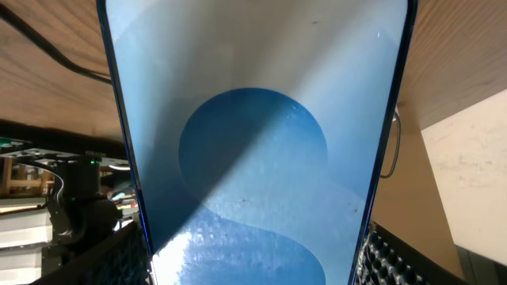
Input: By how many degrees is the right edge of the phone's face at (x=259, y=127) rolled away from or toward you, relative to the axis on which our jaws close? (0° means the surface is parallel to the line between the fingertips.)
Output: toward me by 2°
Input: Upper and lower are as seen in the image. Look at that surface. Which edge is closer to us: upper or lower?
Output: the upper edge
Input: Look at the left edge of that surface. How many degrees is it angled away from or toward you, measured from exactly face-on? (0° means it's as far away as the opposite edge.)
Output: away from me by 1°
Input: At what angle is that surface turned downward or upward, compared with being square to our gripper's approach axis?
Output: upward by 4°
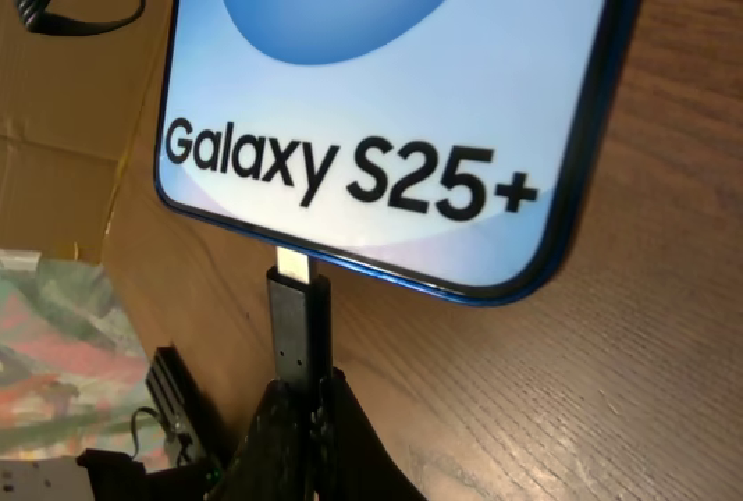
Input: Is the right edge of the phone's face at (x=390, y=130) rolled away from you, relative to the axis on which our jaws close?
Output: no
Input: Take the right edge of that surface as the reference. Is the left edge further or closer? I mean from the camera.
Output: further
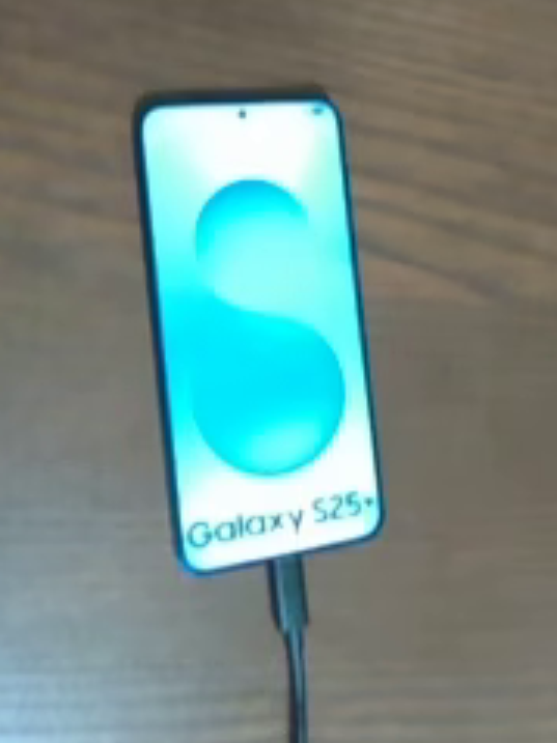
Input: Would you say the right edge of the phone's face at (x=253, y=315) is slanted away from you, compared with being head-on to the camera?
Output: yes
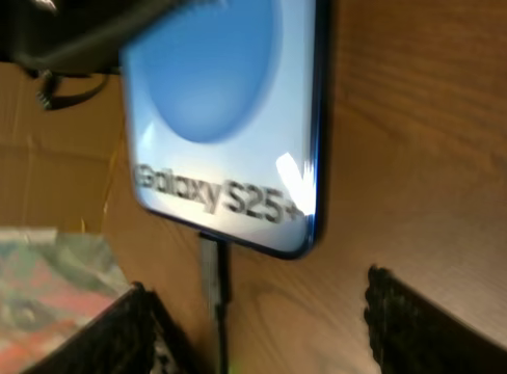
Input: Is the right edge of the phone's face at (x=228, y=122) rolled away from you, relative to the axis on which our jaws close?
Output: no
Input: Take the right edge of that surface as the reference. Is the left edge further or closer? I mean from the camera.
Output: further
